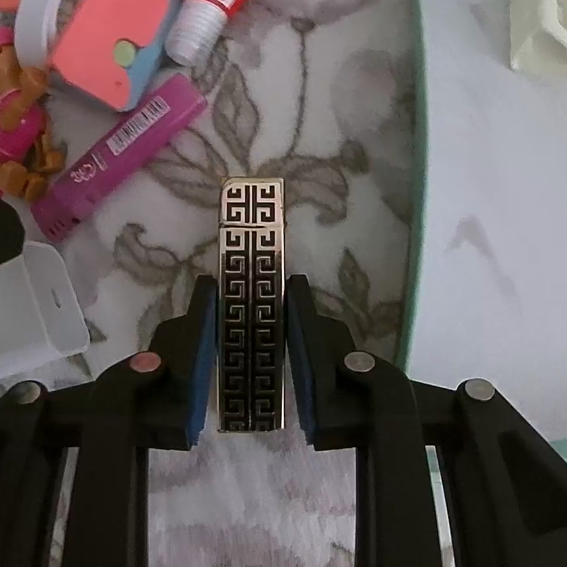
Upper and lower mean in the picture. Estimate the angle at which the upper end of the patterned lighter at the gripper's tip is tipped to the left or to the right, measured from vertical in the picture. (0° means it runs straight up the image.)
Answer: 0 degrees
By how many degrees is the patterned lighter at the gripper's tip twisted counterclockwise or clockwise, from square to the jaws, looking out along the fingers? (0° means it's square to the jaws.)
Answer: 0 degrees
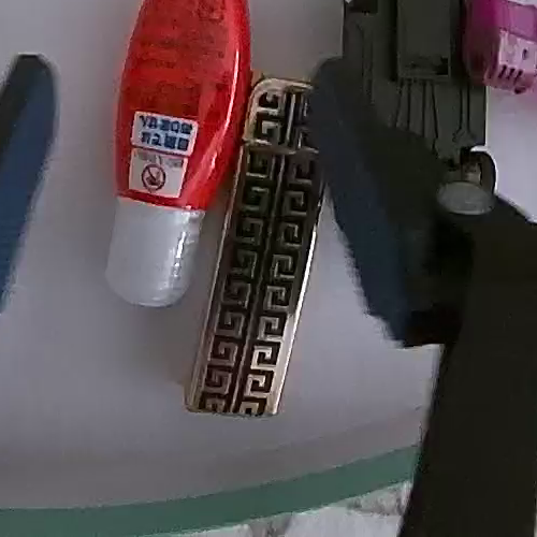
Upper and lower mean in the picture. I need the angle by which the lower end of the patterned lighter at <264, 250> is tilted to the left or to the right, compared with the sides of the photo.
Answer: To the left by 9 degrees
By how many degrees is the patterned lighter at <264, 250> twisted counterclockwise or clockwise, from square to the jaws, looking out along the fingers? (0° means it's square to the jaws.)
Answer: Clockwise by 10 degrees
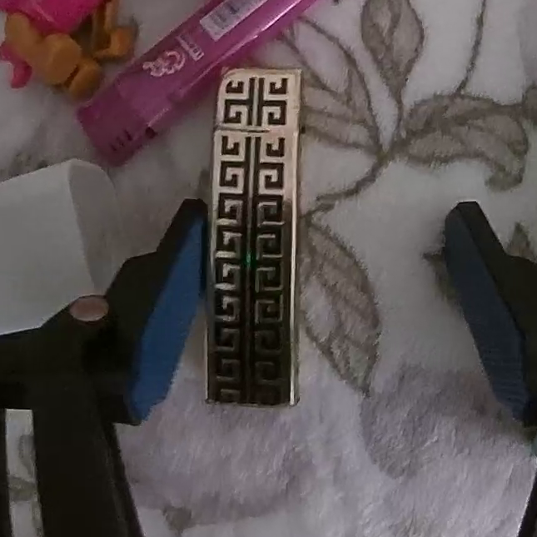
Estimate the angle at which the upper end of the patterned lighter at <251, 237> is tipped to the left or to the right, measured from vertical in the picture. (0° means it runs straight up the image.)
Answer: To the right by 2 degrees
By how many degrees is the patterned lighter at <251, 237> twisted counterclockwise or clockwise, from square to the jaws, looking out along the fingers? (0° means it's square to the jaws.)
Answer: Clockwise by 1 degree
